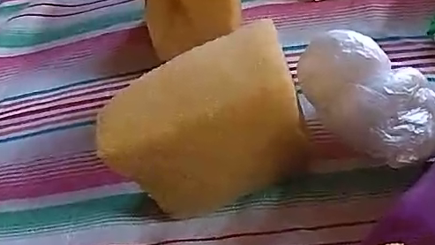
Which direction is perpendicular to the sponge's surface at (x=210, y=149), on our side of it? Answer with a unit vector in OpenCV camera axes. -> [0.29, 0.70, -0.65]
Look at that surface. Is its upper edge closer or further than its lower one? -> Closer
